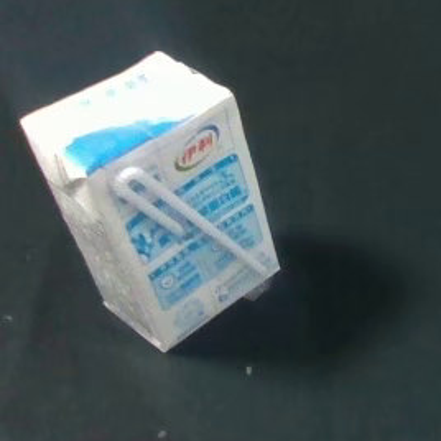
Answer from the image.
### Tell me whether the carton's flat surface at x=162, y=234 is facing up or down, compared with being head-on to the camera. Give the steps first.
Normal (right, down, forward): [0.61, 0.49, -0.62]
Result: down

